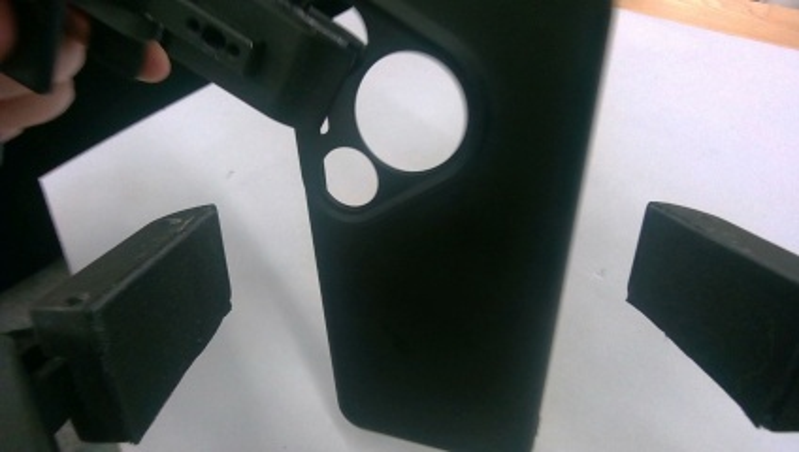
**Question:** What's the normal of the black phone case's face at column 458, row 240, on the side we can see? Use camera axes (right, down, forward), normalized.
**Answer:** x=-0.31, y=0.48, z=-0.82

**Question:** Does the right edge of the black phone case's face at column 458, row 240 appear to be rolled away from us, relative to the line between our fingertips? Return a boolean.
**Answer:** false

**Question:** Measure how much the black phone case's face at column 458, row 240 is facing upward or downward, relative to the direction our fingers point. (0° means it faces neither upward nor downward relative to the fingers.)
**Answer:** down by 12°

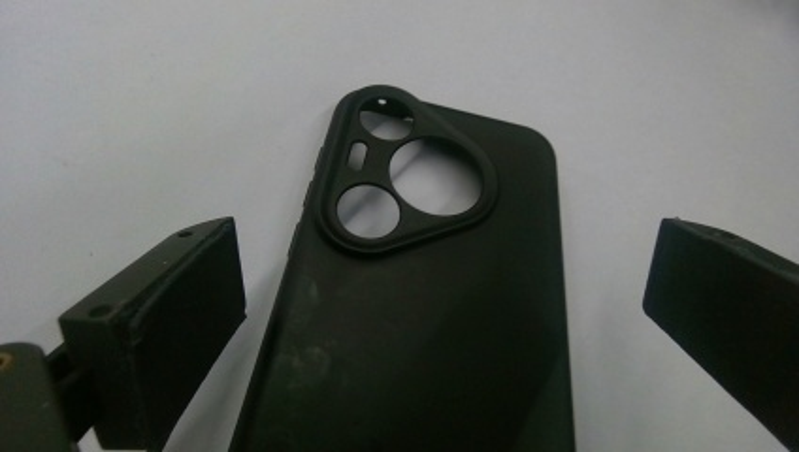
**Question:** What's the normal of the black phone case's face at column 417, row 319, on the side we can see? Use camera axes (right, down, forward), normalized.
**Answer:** x=0.17, y=-0.47, z=-0.87

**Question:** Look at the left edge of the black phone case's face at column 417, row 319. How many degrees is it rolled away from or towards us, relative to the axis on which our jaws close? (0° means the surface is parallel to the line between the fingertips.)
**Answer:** towards by 10°

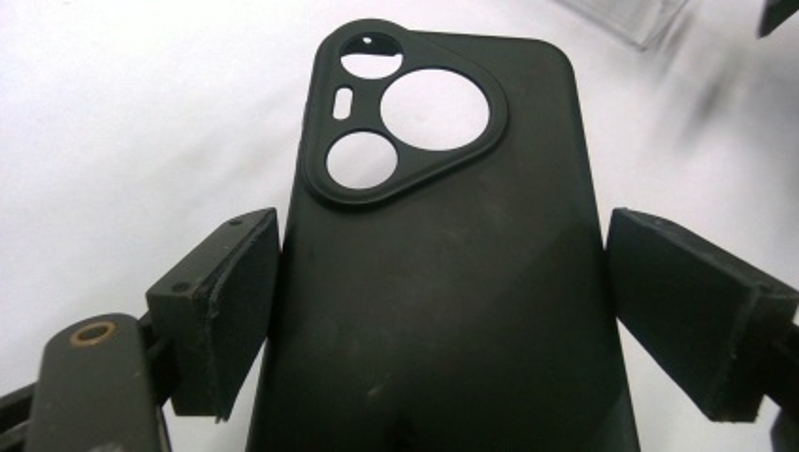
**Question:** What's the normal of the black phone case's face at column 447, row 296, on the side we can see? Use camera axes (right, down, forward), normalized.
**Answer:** x=0.02, y=-0.39, z=-0.92

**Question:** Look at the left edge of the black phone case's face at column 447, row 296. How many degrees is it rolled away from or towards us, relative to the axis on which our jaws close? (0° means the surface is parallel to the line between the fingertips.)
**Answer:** towards by 1°

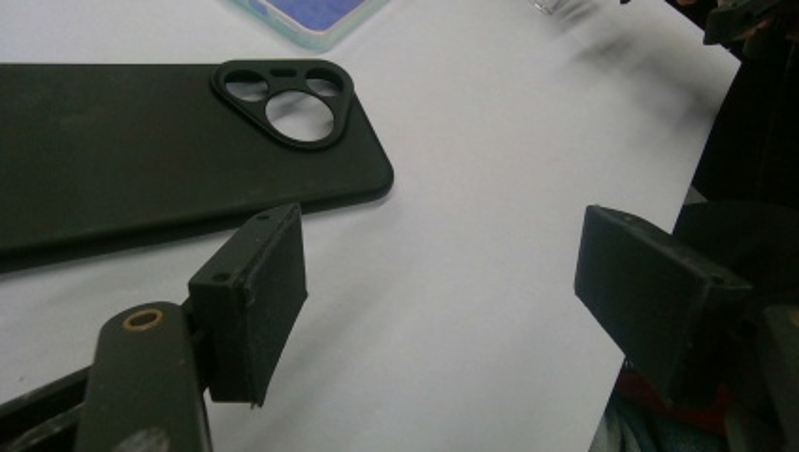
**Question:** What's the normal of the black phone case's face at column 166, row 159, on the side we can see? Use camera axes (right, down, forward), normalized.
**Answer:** x=0.36, y=-0.48, z=-0.80

